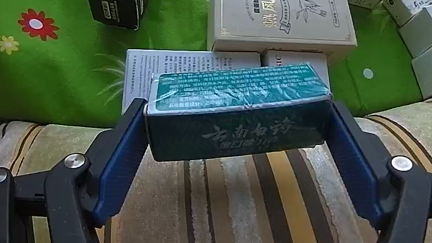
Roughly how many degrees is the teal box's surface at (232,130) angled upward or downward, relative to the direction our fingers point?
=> Down by 2 deg.
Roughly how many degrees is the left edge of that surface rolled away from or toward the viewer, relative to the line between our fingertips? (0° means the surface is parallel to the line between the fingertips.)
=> Toward by 7 deg.
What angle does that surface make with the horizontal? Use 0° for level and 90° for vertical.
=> 48 deg.
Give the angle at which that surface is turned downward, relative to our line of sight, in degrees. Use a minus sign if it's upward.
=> 37
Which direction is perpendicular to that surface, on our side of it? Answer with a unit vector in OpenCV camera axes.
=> (0.07, 0.58, -0.81)
